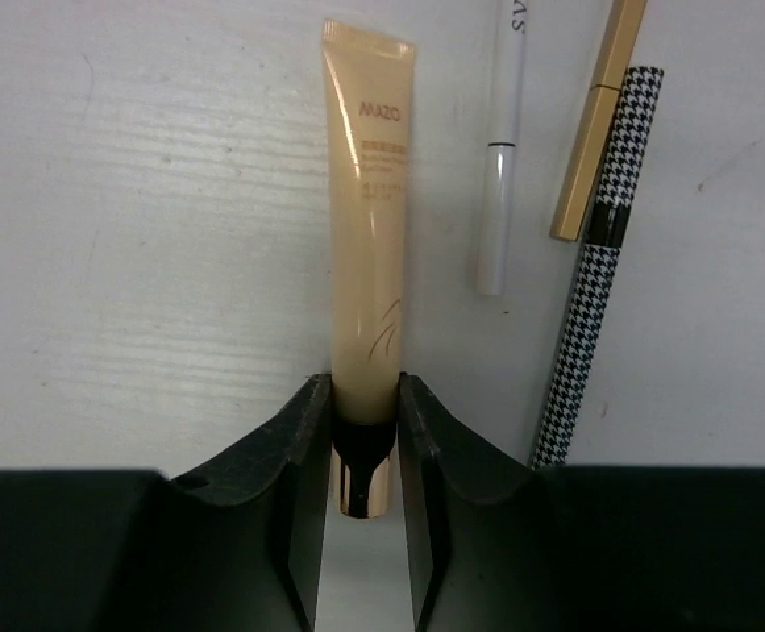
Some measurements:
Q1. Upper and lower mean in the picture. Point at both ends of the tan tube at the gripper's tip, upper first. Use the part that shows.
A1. (369, 20) and (365, 424)

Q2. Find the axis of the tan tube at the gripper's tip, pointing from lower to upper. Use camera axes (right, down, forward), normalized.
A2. [0.02, -0.99, -0.12]

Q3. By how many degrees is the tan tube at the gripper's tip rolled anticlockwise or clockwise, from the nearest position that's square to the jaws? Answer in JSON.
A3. {"direction": "clockwise", "degrees": 2}

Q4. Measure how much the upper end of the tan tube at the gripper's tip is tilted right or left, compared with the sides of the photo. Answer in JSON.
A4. {"direction": "right", "degrees": 1}

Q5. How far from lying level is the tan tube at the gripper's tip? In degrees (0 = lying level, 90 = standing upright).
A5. 3 degrees

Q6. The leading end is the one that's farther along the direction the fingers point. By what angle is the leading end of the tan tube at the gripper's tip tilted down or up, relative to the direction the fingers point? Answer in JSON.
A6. {"direction": "up", "degrees": 48}

